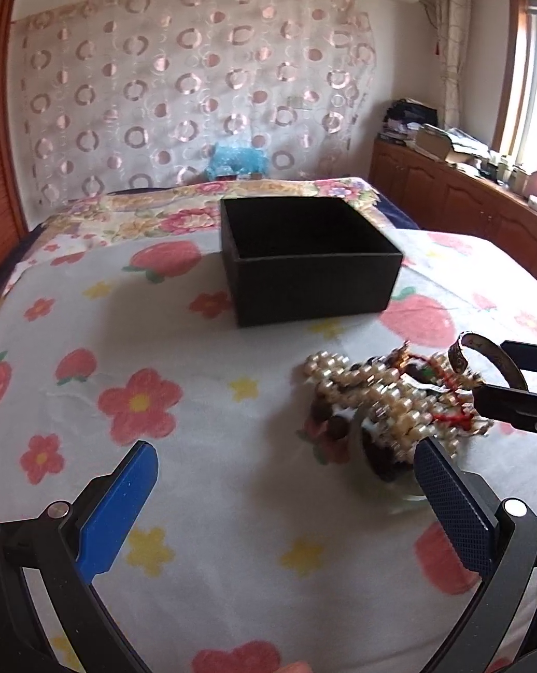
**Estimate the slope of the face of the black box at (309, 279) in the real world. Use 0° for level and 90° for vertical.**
90 degrees

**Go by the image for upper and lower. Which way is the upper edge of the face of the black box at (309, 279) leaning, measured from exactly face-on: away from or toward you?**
toward

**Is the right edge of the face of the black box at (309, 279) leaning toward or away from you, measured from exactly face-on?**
away

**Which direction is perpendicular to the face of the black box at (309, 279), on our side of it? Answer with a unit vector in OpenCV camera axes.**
x=0.22, y=0.68, z=-0.70

